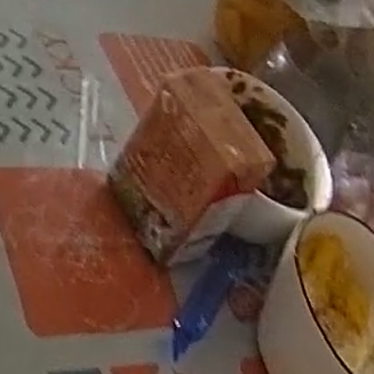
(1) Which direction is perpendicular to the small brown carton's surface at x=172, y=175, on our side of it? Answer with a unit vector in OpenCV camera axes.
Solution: [-0.66, 0.17, -0.73]
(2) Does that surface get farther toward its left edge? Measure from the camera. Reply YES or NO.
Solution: YES
